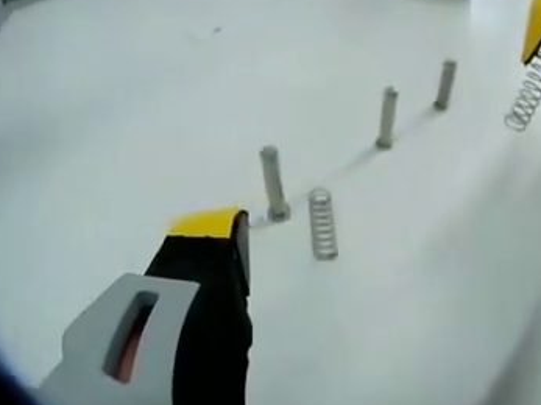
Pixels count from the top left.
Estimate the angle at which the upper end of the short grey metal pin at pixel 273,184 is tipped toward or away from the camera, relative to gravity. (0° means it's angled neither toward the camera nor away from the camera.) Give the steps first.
Ends: upper 268,147; lower 280,221
Axis, lower to upper (right, down, forward): x=-0.11, y=-0.65, z=-0.75
Up: x=-0.12, y=-0.64, z=-0.76
Result: 0 deg
